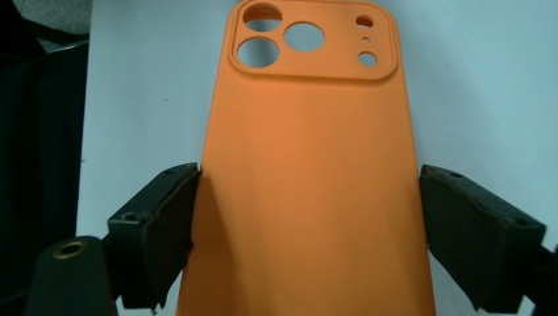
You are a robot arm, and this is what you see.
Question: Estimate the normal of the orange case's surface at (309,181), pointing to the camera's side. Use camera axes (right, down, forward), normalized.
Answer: x=-0.01, y=-0.37, z=-0.93

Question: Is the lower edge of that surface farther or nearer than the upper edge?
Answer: nearer

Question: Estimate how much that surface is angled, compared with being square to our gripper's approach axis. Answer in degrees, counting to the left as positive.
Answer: 1

